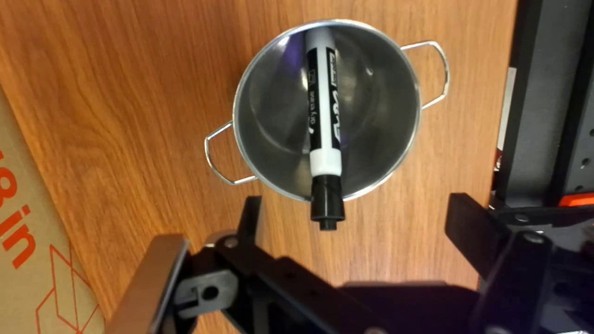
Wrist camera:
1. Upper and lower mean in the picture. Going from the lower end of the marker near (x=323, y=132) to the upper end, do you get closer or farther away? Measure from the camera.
farther away
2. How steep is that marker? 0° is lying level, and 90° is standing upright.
40 deg
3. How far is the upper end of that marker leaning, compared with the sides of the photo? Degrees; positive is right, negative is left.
-3
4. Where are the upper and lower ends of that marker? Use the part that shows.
(x=319, y=27) and (x=328, y=230)
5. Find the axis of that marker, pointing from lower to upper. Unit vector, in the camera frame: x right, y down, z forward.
[-0.02, -0.95, 0.30]
